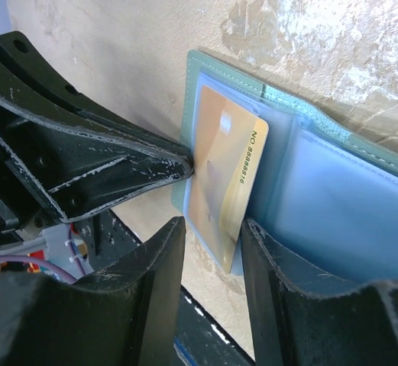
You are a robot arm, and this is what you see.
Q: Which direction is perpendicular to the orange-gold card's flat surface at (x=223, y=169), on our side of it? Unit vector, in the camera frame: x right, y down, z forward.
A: [-0.87, 0.16, -0.47]
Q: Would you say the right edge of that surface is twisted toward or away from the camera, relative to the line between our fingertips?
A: toward
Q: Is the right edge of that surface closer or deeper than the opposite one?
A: closer
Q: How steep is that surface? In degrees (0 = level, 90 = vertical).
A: 9°
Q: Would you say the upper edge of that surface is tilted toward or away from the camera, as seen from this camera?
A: toward
